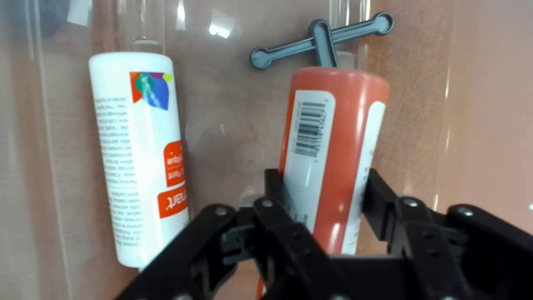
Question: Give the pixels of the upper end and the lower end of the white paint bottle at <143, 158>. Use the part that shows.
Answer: <132, 52> and <154, 264>

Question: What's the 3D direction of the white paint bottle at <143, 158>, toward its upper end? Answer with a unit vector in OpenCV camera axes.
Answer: (0.02, -0.96, -0.29)

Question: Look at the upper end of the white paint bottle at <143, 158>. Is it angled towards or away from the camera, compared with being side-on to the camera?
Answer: towards

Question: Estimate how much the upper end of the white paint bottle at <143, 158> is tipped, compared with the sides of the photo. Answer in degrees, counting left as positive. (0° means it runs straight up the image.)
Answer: 6

